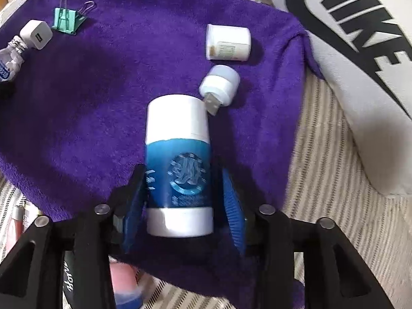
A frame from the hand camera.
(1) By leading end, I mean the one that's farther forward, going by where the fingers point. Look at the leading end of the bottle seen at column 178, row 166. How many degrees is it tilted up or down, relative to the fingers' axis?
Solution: 51° up
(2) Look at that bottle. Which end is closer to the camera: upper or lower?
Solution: lower
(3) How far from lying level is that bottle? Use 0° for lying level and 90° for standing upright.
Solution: 0°
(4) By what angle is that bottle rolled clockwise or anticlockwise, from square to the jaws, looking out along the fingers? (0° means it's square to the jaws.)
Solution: 1° clockwise
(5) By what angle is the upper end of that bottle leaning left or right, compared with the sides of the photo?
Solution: 1° right
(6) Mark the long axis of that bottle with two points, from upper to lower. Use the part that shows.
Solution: column 180, row 94 and column 176, row 237
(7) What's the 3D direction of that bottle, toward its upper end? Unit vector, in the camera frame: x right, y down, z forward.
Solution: (-0.02, -0.97, 0.24)
